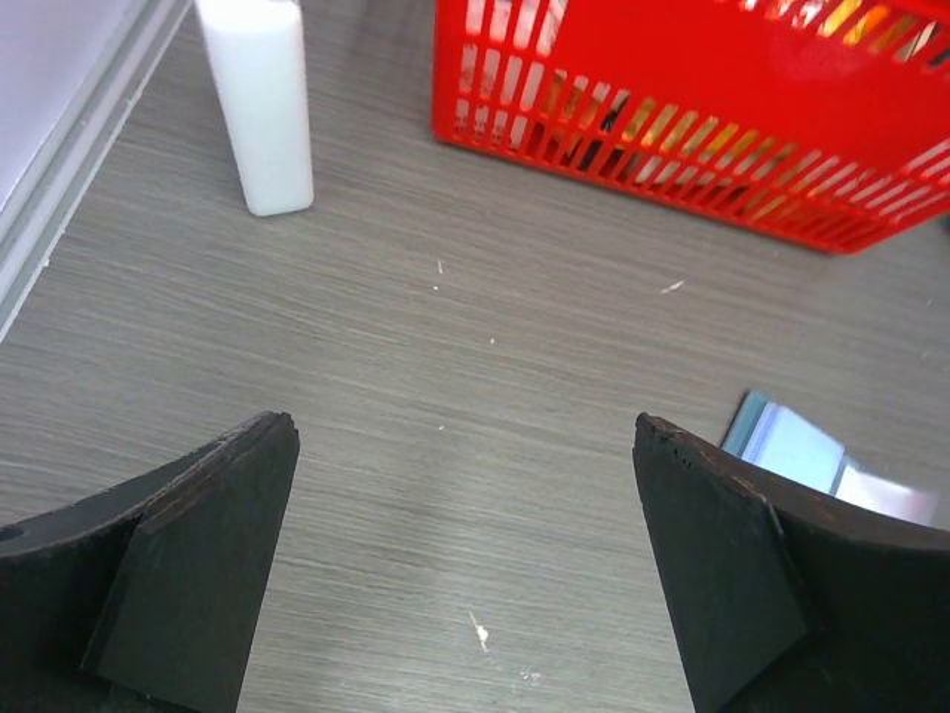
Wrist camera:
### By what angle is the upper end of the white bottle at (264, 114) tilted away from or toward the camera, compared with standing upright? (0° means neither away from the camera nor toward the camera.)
Toward by 1 degree

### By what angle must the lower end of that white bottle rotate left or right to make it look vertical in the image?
Turn it left by 10 degrees

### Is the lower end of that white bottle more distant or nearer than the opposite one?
More distant

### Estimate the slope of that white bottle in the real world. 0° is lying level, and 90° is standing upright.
89 degrees

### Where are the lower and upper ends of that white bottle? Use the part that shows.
(282, 214) and (245, 0)

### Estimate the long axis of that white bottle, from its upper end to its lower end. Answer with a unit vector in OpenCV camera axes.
[-0.20, 0.34, 0.92]

